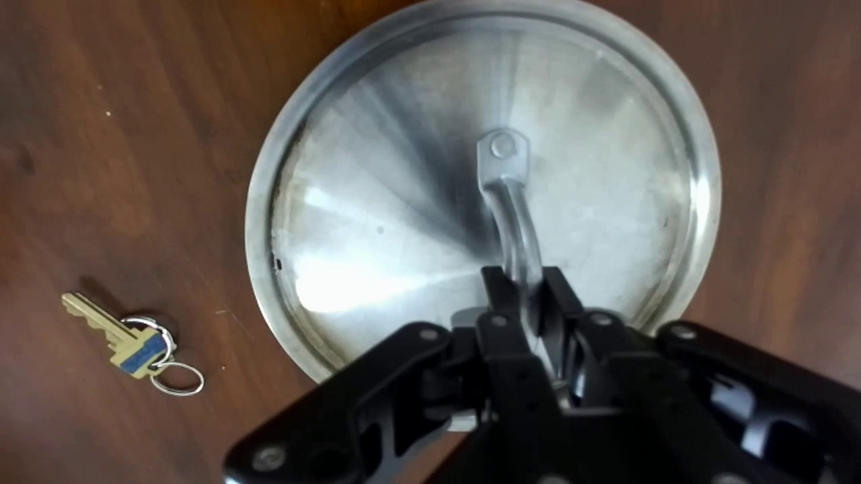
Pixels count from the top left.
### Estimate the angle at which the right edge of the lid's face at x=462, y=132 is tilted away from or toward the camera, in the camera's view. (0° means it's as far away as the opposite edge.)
Away by 8 degrees

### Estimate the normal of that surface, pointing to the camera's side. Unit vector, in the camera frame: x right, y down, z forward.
x=0.07, y=0.29, z=-0.95

